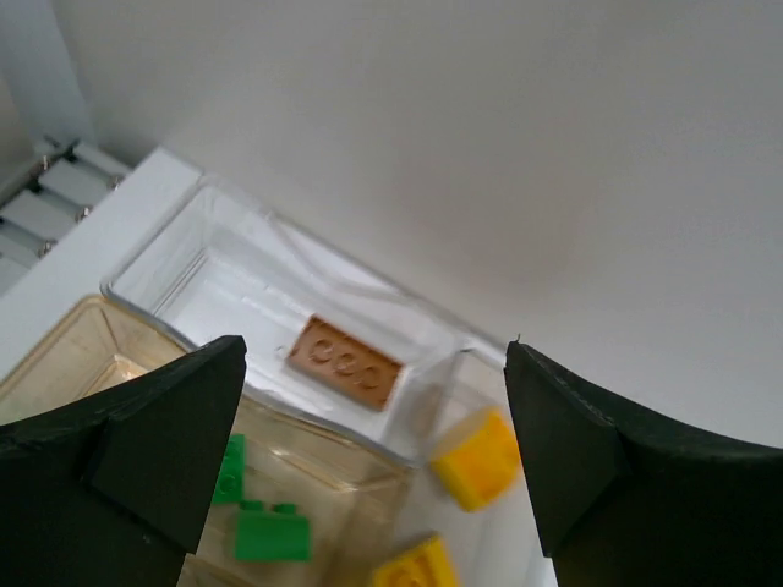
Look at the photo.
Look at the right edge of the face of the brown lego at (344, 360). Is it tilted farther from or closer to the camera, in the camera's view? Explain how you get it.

Normal (right, down, forward): [0.31, -0.35, -0.89]
Result: farther

